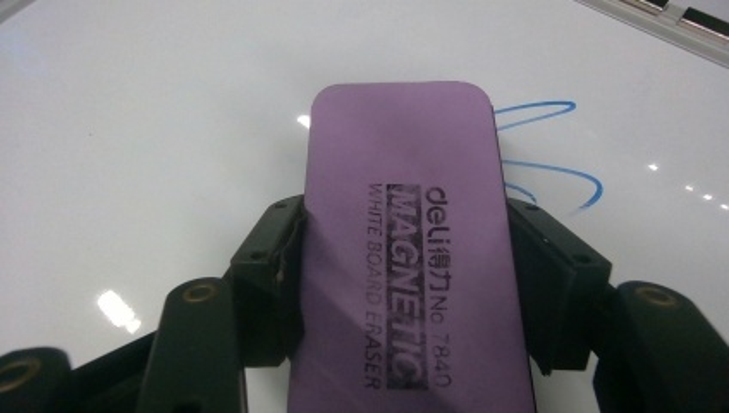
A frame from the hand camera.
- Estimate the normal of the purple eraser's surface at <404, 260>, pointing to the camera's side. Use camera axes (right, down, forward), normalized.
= [-0.05, -0.29, -0.96]
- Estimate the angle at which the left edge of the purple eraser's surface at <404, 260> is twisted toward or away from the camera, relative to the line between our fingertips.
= Away by 4 degrees
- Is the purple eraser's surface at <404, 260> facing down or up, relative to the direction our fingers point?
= Up
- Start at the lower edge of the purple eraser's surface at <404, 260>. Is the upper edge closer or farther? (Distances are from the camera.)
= Farther
